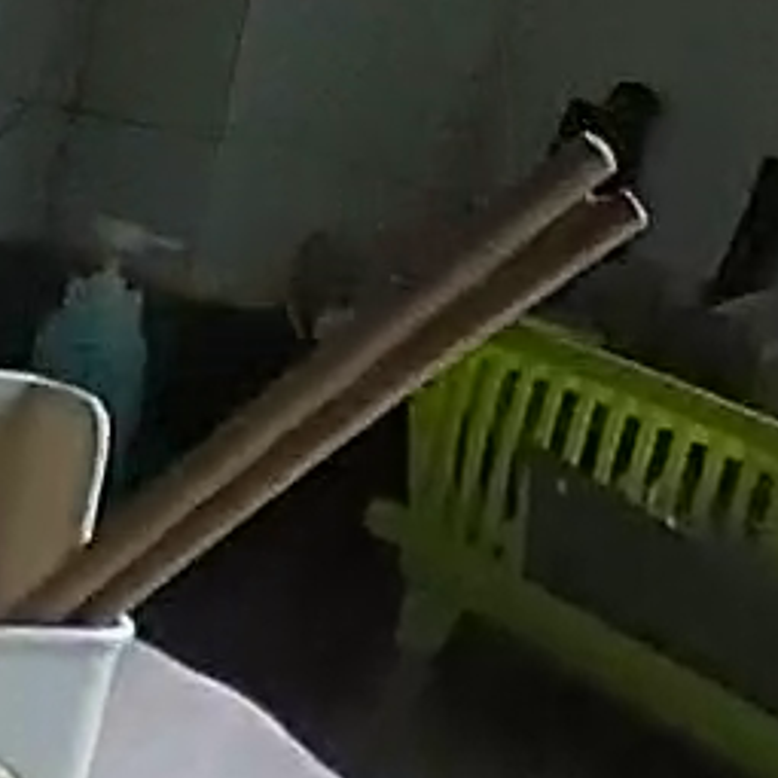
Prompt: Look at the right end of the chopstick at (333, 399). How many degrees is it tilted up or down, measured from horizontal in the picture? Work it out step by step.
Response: Ends: right (633, 180); left (36, 631)
Result: 37 degrees up

